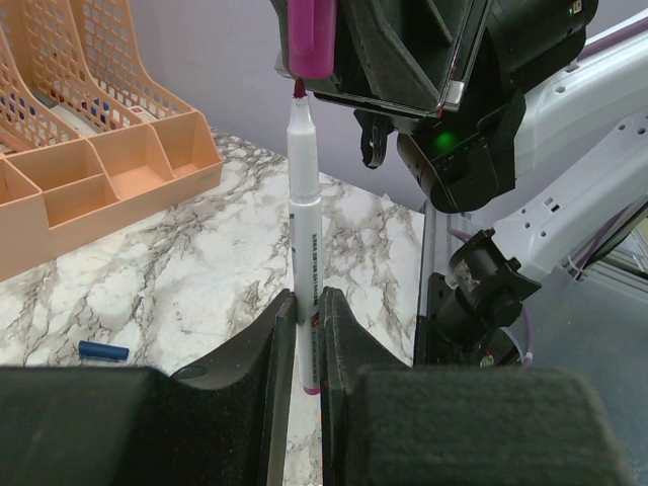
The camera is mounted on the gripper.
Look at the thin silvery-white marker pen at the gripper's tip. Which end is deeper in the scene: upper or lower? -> the lower end
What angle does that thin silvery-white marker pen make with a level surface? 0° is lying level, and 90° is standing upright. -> 70°
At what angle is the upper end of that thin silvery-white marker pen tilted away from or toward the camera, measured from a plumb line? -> 6° away from the camera
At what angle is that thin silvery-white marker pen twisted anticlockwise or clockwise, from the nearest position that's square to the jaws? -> 0°
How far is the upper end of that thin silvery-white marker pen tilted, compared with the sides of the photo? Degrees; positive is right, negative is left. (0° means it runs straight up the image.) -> -2
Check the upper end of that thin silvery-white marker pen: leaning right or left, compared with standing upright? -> left
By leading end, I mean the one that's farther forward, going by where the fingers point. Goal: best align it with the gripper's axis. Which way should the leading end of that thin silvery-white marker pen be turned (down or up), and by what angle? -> turn it 73° down
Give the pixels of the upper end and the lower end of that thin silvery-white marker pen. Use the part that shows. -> (x=299, y=79) and (x=310, y=394)
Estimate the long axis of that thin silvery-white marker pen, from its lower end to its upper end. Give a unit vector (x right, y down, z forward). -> [0.00, -0.85, -0.53]
